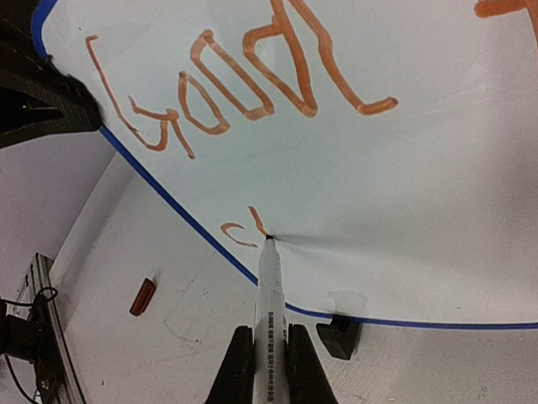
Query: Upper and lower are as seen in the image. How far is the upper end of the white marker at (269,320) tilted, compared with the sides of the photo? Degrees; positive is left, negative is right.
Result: 1
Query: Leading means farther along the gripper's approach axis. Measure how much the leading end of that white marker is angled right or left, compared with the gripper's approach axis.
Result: left by 1 deg
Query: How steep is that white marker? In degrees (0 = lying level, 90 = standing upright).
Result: 26 deg
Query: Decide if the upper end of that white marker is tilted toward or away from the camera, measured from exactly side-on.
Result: away from the camera
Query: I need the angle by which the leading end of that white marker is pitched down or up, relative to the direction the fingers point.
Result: down by 6 deg
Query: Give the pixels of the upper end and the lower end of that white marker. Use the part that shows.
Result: (268,237) and (272,403)
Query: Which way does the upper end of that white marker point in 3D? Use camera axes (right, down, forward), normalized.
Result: (-0.01, -0.44, 0.90)
